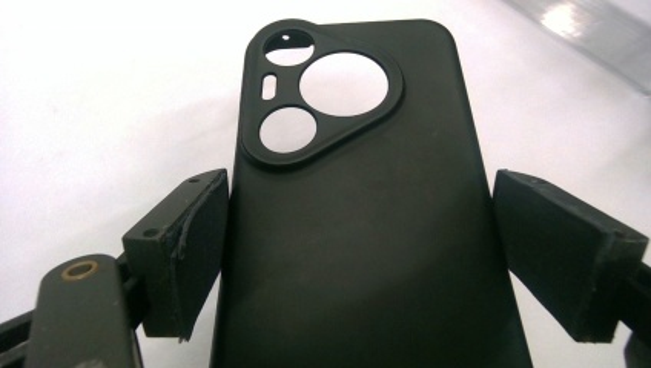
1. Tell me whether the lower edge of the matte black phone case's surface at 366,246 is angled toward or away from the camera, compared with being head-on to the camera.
toward
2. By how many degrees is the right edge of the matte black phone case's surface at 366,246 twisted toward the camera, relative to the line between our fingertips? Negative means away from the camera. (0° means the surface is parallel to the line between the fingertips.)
3
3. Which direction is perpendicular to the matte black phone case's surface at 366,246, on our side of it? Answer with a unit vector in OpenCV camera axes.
(-0.06, -0.38, -0.92)
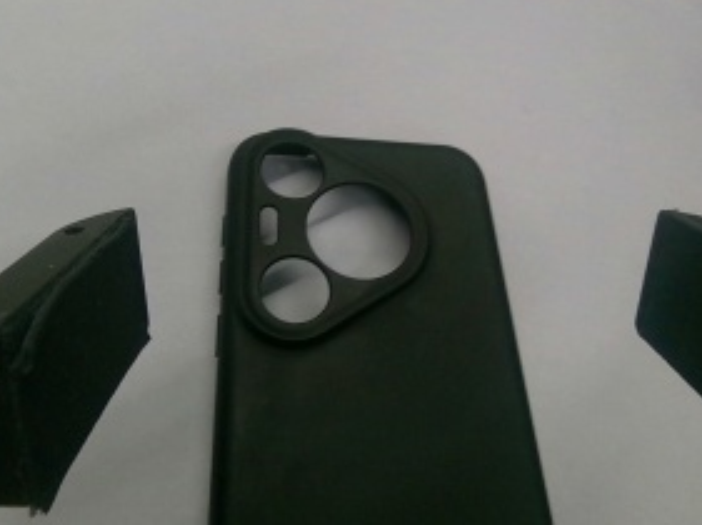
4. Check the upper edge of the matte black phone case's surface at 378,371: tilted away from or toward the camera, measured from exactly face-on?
away
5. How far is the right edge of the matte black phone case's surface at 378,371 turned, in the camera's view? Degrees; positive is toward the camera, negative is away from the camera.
-15
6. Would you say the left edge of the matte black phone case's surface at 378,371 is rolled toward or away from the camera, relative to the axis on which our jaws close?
toward
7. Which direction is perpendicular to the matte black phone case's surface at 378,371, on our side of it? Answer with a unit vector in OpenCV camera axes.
(0.20, -0.42, -0.89)
